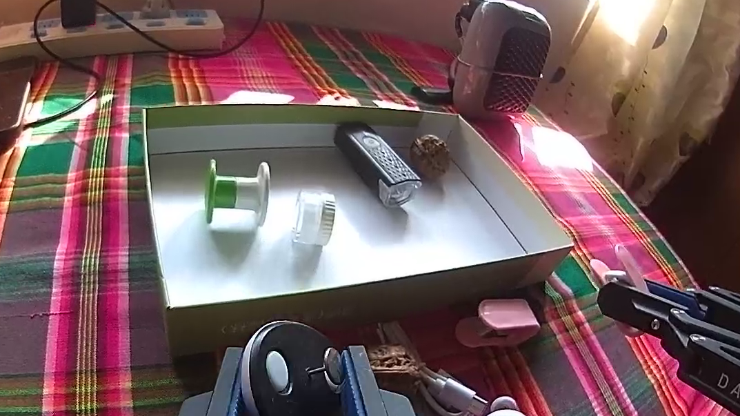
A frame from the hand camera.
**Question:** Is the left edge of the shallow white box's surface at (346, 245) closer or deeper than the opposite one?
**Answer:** Closer

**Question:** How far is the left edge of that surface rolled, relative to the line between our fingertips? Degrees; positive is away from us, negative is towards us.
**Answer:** -10

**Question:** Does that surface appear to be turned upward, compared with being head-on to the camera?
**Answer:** Yes

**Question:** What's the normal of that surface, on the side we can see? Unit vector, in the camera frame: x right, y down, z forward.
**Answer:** (0.31, -0.73, -0.61)

